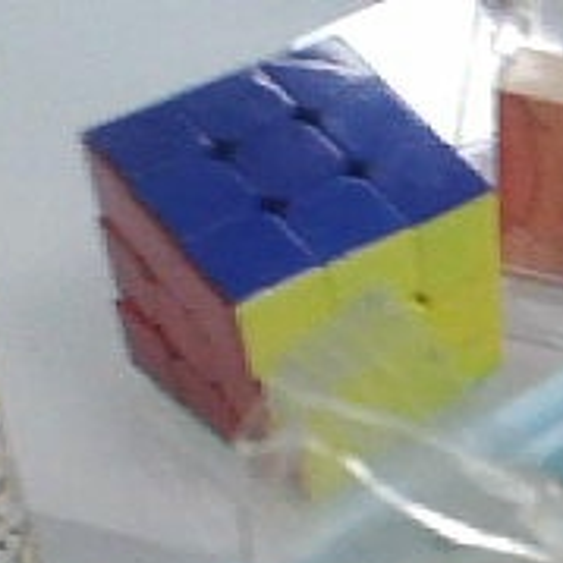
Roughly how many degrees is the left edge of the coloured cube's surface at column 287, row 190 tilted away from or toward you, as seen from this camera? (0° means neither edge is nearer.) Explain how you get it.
Normal (right, down, forward): (-0.11, -0.72, -0.68)
Result: 9° away from me.
